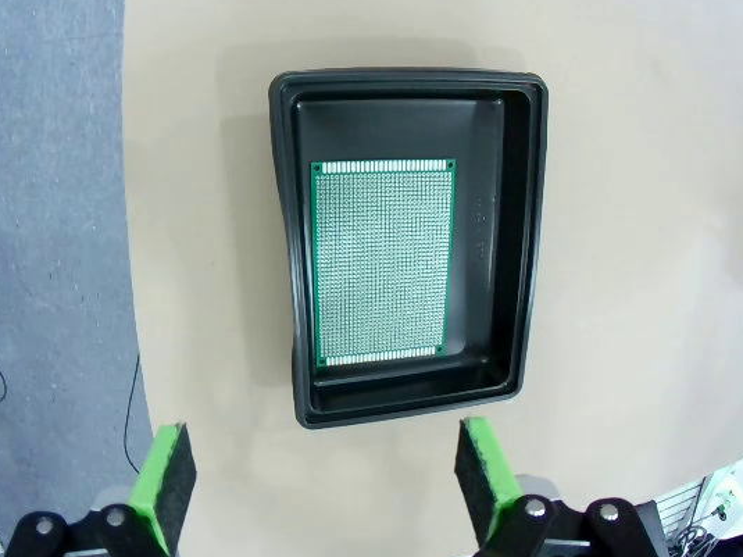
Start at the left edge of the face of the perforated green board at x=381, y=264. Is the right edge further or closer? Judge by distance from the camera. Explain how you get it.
Normal (right, down, forward): x=0.25, y=0.36, z=-0.90
Result: further
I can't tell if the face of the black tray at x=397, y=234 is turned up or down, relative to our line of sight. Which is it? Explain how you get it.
Normal (right, down, forward): x=0.23, y=0.37, z=-0.90
Result: down
